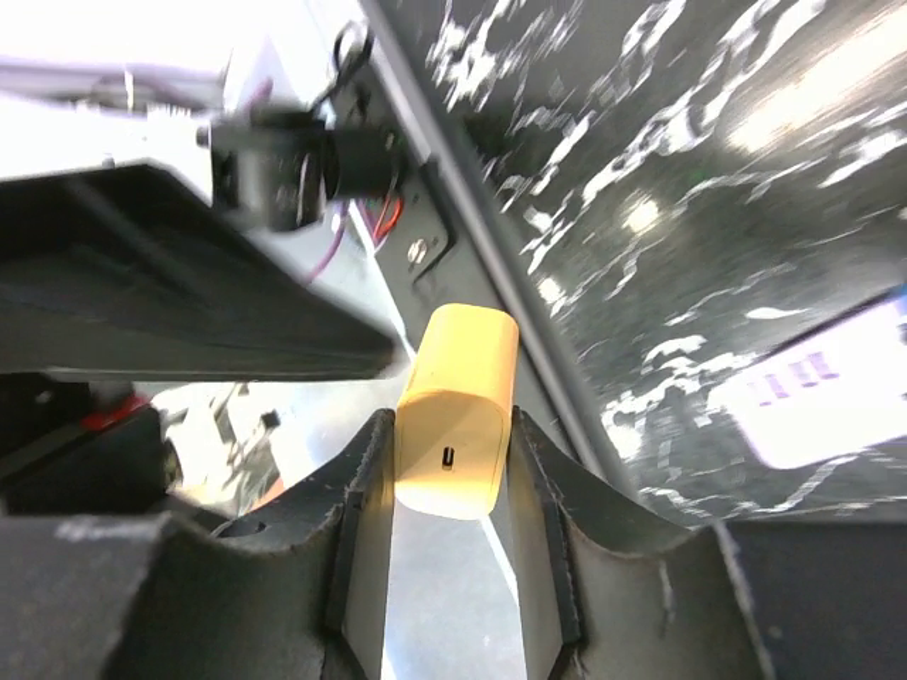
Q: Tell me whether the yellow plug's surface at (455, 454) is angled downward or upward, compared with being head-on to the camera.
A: down
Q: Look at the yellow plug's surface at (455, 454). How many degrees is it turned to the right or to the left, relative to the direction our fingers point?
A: left by 7 degrees
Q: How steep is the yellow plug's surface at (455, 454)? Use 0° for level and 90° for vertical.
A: 43 degrees
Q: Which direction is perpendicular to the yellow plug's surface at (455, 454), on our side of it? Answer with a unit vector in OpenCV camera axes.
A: [-0.12, 0.44, -0.89]
